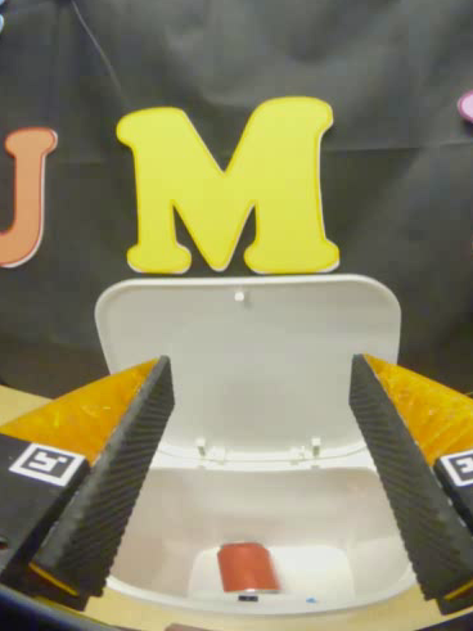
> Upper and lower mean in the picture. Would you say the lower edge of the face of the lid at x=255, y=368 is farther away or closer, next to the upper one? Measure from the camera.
Farther away.
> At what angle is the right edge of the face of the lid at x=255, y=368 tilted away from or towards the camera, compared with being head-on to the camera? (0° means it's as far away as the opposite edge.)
Towards by 5°.
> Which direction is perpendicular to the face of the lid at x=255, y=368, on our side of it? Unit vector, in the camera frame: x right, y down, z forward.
(-0.11, 0.49, -0.86)
